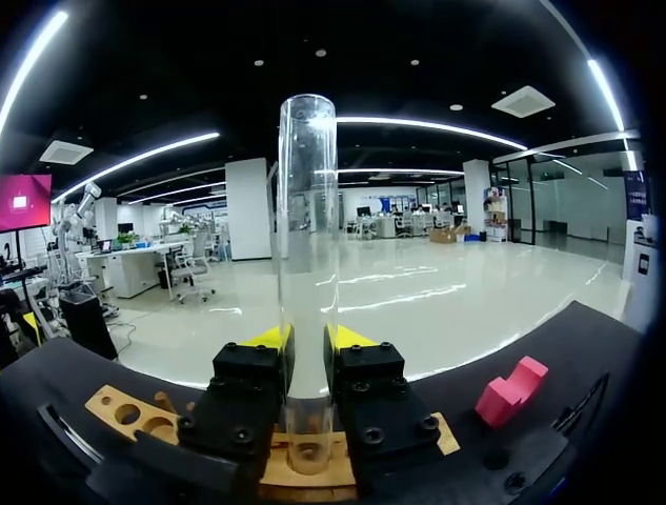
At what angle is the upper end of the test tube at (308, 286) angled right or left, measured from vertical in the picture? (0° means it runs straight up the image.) 1 deg left
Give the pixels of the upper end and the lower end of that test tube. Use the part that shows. (307, 95) and (312, 473)
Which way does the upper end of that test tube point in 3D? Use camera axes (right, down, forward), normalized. x=-0.02, y=-1.00, z=0.04
